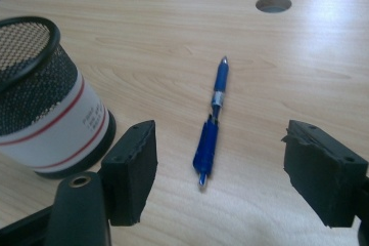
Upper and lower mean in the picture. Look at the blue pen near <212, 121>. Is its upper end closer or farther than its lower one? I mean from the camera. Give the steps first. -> Ends: upper <226, 57>; lower <197, 186>
Axis, lower to upper (right, down, forward): [0.25, -0.82, 0.52]
Result: farther
